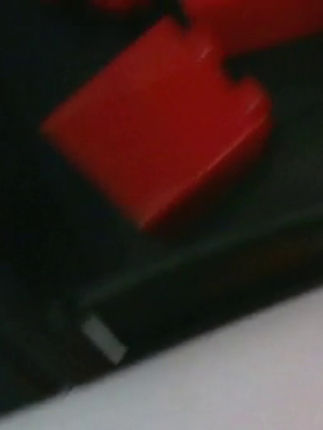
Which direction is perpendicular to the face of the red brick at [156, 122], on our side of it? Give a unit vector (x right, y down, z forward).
[-0.17, -0.14, -0.98]
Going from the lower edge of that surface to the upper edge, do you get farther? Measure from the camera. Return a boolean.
True
